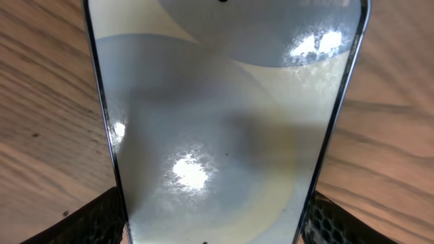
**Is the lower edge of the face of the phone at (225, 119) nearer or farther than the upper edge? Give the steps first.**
Normal (right, down, forward): x=0.00, y=0.38, z=-0.93
Result: farther

